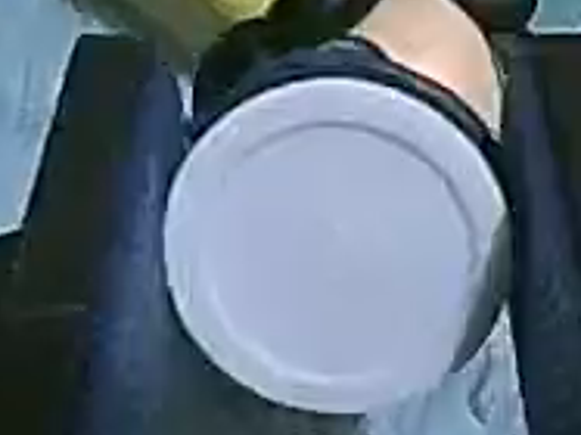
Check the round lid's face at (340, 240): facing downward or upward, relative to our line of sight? Down
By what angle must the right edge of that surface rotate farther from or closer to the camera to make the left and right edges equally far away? Turn it farther from the camera by 4°
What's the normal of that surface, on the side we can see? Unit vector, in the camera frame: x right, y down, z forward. x=-0.10, y=0.31, z=-0.95
